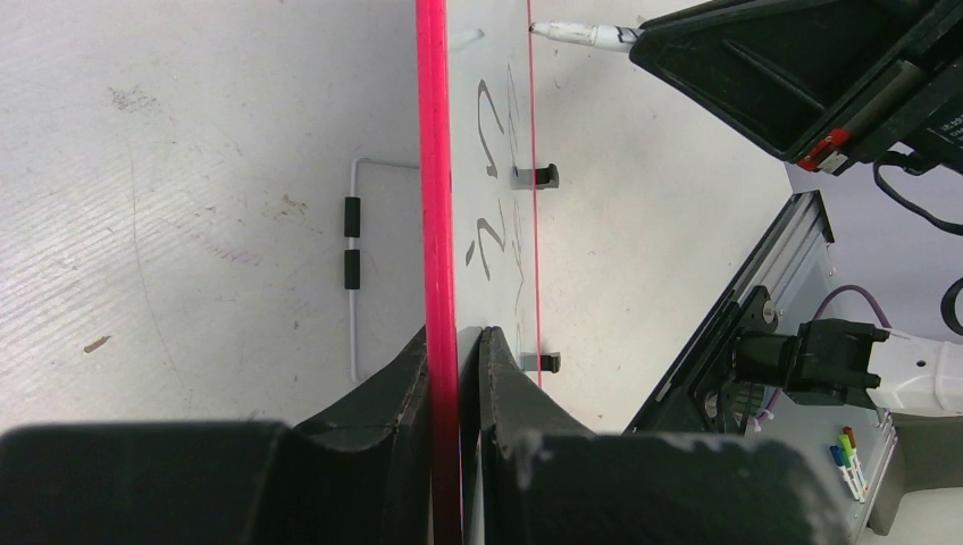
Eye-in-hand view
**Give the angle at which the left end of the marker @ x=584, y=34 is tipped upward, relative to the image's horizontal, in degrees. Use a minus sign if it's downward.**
8

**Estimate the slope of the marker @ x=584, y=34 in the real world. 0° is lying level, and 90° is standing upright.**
44 degrees

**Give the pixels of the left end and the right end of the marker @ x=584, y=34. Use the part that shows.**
x=529, y=27 and x=639, y=42

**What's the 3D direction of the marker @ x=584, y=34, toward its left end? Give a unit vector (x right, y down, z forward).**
[-0.96, -0.22, 0.19]

